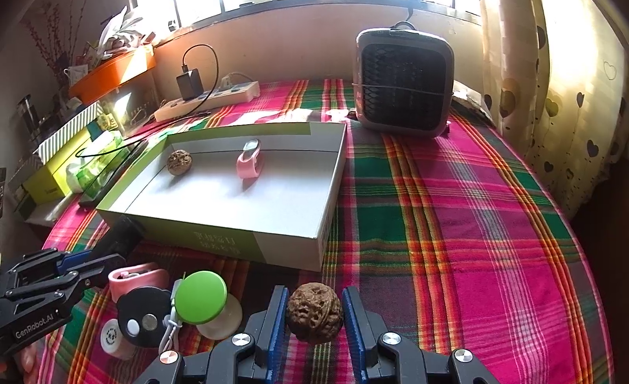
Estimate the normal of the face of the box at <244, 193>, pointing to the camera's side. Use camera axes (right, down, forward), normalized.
x=-0.08, y=-0.75, z=-0.66
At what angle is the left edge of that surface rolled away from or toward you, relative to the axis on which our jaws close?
5° away
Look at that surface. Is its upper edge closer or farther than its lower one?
Farther
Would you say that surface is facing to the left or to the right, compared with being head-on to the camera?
Left
